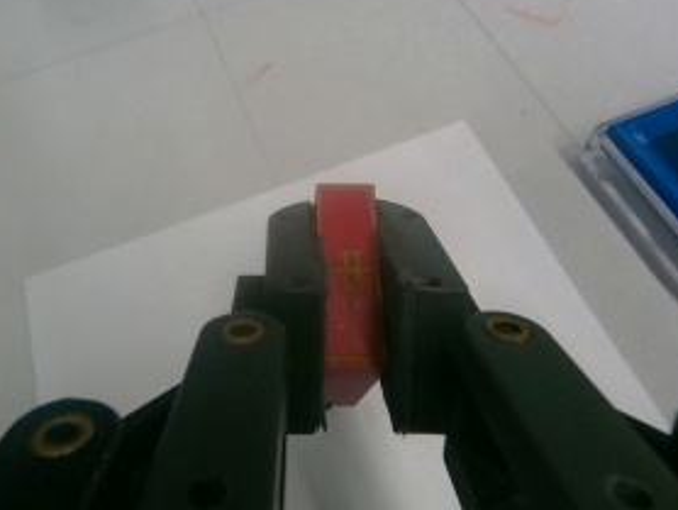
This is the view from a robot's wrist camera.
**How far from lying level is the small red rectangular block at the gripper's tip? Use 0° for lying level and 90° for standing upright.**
2 deg.

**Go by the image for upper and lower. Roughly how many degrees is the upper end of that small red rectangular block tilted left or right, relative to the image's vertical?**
Left by 4 deg.

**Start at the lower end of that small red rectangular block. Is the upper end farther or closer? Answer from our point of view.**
Farther.

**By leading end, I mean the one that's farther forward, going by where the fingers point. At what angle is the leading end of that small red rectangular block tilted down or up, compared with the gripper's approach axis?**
Up by 43 deg.

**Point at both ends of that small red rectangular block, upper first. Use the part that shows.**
(343, 183) and (359, 403)

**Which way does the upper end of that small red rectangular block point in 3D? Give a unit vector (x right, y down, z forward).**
x=-0.06, y=-0.90, z=0.42

